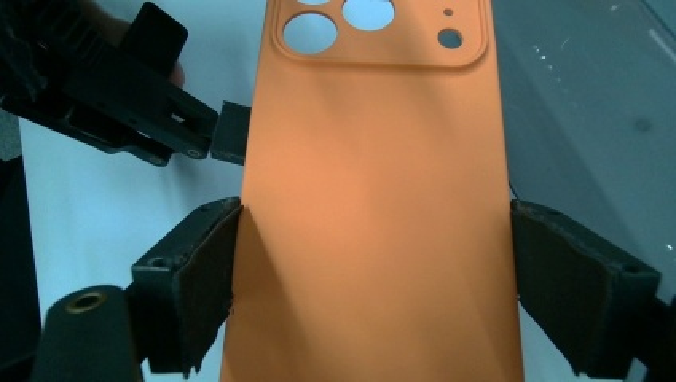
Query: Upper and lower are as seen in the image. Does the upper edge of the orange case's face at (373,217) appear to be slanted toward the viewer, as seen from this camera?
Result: no
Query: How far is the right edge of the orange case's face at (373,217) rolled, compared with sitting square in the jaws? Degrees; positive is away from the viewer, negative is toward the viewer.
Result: -2
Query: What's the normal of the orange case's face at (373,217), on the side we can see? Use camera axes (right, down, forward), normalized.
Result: [-0.03, -0.23, -0.97]
